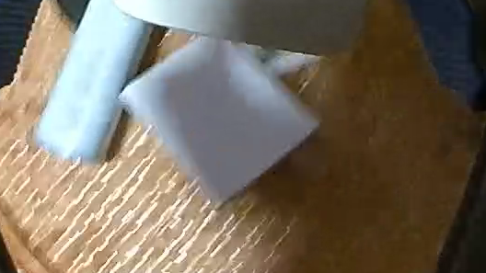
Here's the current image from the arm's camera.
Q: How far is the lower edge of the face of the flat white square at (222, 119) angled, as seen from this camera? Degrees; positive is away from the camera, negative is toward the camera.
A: -8
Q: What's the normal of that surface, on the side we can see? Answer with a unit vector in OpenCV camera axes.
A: x=-0.03, y=-0.11, z=-0.99
